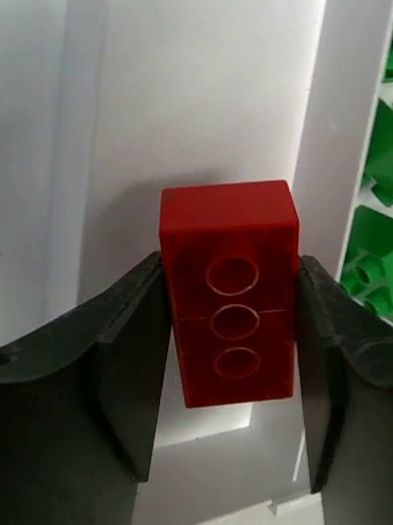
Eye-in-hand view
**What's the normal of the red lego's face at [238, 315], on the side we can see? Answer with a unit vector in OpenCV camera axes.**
(0.01, 0.63, -0.78)

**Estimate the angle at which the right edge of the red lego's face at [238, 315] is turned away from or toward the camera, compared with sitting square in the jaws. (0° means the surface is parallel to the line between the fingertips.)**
6° away from the camera

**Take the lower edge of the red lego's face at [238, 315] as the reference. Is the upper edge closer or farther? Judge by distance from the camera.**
Closer

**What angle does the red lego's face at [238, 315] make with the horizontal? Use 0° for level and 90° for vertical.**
29°

